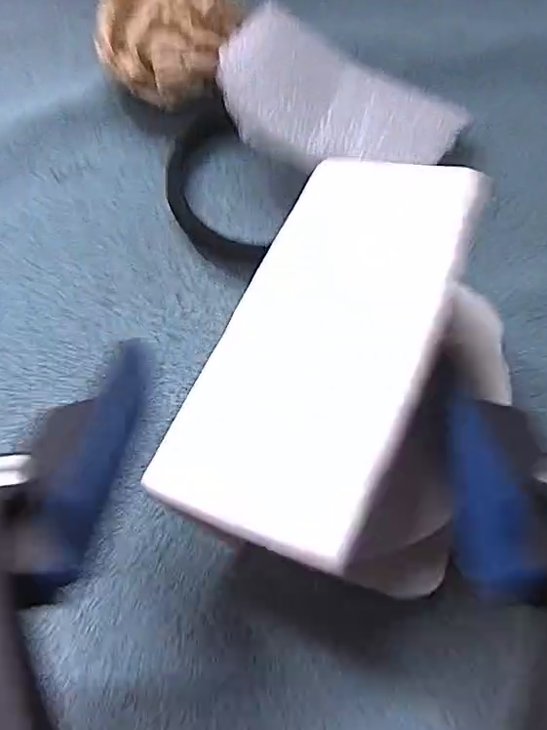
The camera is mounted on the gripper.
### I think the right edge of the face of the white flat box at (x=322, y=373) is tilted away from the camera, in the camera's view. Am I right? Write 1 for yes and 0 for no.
0

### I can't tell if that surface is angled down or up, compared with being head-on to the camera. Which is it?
Up.

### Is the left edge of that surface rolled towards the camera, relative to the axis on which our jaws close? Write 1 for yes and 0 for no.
0

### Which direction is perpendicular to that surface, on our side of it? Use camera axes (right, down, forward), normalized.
[-0.29, -0.51, -0.81]

